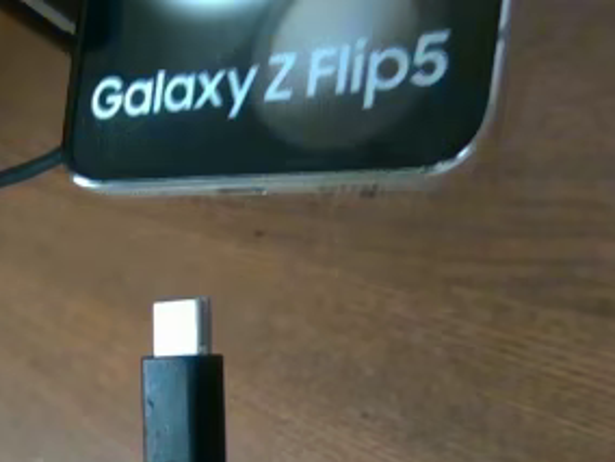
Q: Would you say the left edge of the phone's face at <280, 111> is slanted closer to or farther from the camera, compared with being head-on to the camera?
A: farther
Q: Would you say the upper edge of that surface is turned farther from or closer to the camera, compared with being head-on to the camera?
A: farther
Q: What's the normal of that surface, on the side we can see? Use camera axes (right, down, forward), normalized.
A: x=-0.36, y=-0.23, z=-0.91
